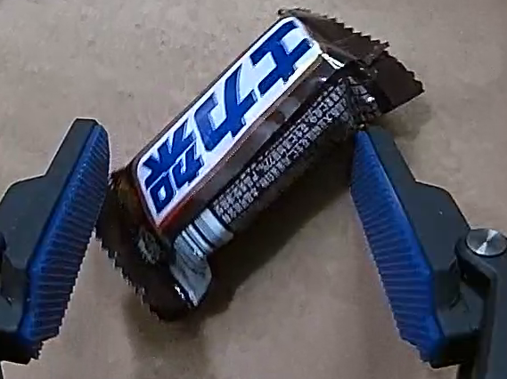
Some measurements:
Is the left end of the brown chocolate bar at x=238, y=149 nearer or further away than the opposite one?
further away

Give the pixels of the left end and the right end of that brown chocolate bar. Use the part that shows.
x=106, y=266 and x=365, y=25

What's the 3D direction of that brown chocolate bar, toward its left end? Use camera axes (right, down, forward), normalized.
(-0.72, 0.67, 0.19)

